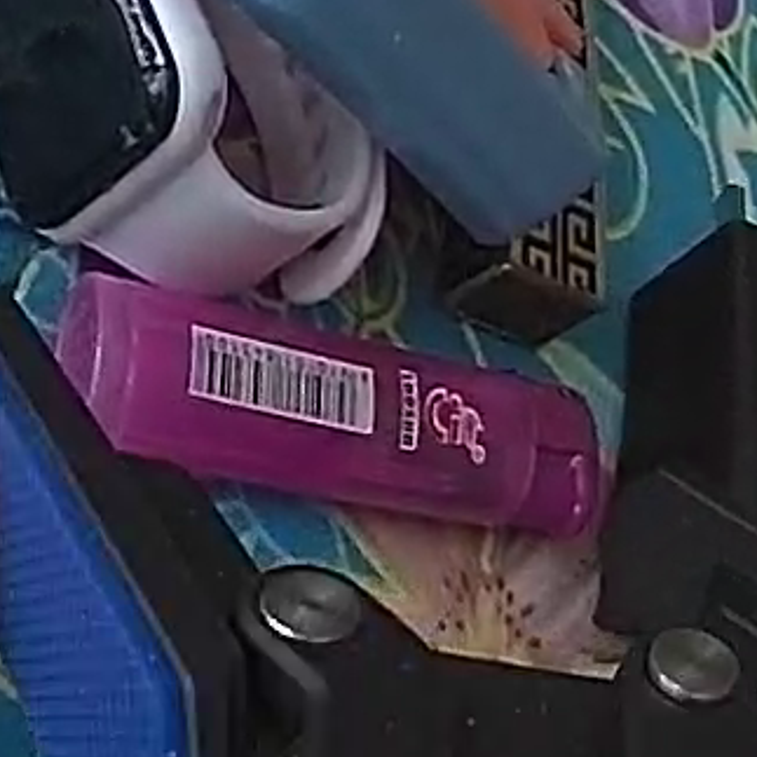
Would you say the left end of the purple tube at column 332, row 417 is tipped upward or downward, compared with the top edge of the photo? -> Up
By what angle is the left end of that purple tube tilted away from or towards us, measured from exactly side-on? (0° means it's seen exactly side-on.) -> 36° towards
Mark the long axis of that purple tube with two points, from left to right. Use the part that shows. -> column 52, row 349 and column 609, row 475
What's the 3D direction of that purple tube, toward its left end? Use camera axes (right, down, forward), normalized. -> x=-0.79, y=-0.21, z=-0.58
